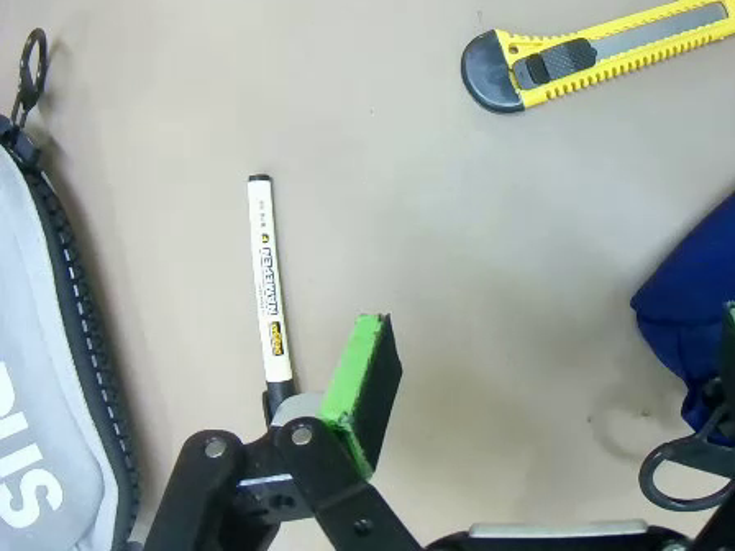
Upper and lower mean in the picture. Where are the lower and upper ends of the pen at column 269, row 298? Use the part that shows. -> column 284, row 420 and column 261, row 174
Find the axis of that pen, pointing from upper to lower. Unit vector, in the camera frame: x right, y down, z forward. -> x=0.08, y=1.00, z=0.04
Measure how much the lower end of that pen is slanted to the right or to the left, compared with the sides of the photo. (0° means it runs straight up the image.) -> 6 degrees right
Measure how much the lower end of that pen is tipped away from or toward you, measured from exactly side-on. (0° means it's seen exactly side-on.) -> 4 degrees away
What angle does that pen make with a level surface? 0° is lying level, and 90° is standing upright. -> 1 degree
